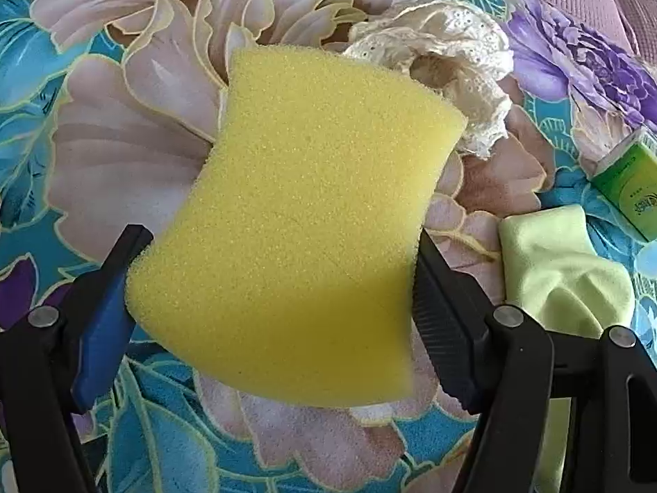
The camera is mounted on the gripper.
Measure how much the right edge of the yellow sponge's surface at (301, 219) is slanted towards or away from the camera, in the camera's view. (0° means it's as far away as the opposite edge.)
Away by 8°.
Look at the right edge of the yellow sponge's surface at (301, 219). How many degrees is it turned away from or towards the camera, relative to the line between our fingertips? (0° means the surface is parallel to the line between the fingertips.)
Away by 3°.
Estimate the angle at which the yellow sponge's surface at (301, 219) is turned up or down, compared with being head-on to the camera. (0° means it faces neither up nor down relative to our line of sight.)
Up by 16°.
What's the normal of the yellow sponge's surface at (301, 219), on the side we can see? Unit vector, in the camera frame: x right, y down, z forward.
[0.19, -0.22, -0.96]
